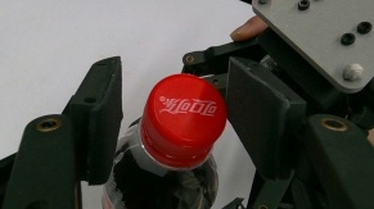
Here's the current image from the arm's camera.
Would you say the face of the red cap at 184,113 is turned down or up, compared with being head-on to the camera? up
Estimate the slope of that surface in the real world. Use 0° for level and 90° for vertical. 6 degrees
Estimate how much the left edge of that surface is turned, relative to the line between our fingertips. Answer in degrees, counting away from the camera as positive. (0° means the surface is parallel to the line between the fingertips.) -6
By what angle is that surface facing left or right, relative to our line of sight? right by 12 degrees
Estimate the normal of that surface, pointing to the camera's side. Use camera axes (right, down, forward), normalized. [0.20, -0.46, -0.87]
